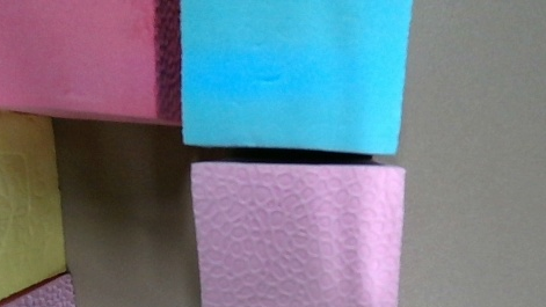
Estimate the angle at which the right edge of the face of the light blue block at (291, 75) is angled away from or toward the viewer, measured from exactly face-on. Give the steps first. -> Normal (right, down, forward): x=-0.09, y=0.03, z=-1.00
Result: Toward the viewer by 3°.
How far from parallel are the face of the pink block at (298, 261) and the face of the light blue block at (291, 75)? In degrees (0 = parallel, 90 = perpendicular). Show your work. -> Normal (right, down, forward): x=-0.08, y=0.00, z=-1.00
Other normal: x=-0.09, y=0.03, z=-1.00
Result: 2°.
